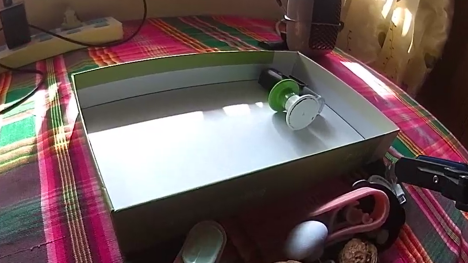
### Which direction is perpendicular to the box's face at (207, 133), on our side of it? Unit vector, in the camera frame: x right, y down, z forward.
x=0.19, y=-0.79, z=-0.59

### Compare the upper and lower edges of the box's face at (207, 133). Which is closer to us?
lower

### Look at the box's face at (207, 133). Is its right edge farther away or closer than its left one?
farther away

